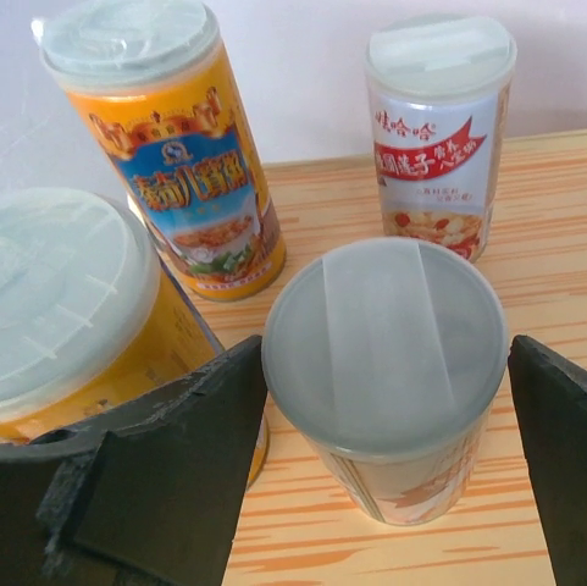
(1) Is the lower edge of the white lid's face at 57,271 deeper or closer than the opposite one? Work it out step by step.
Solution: Normal (right, down, forward): x=-0.17, y=-0.53, z=-0.83
Result: Closer
